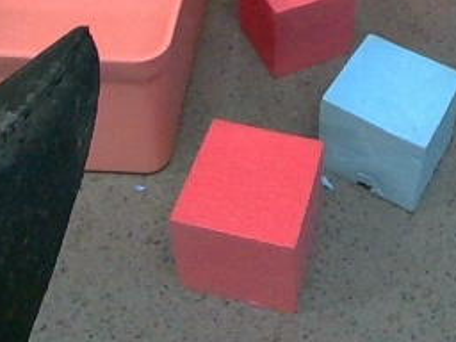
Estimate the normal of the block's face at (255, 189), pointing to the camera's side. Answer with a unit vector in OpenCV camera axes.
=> [-0.04, -0.59, -0.81]
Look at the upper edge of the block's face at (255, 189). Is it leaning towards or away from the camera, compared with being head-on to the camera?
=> away from the camera
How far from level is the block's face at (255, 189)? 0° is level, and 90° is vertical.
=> 1 degree
